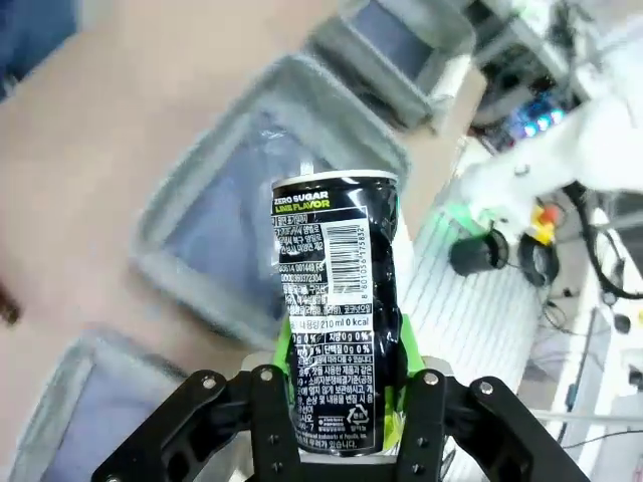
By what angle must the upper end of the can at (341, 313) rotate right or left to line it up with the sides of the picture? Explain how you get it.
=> Ends: upper (329, 171); lower (351, 455)
Result: turn it right by 4°
